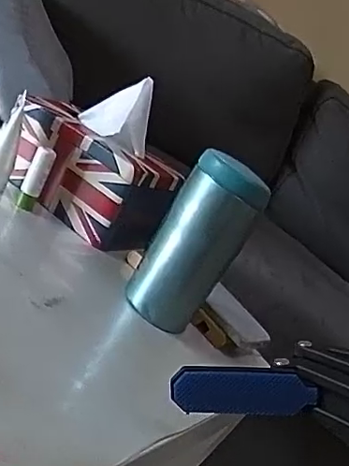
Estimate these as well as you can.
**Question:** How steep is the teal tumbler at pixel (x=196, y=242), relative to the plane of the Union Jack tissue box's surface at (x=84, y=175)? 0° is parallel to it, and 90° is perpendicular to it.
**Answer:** 0 deg

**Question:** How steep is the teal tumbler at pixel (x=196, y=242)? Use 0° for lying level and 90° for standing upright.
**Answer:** 88 deg

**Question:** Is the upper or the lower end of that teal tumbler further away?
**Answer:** Lower

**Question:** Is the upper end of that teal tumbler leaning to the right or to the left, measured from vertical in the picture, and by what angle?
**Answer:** 31 deg right

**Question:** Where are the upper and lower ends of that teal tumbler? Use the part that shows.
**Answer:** (x=242, y=163) and (x=147, y=320)

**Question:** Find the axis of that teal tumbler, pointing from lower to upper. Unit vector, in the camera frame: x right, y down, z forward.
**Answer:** [0.51, -0.82, -0.28]

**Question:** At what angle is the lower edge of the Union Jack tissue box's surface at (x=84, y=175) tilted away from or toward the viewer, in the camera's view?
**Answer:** 0 deg

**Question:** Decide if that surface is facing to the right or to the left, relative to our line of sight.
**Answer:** Left

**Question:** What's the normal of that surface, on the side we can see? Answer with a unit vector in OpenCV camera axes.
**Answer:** [-0.42, 0.04, -0.90]

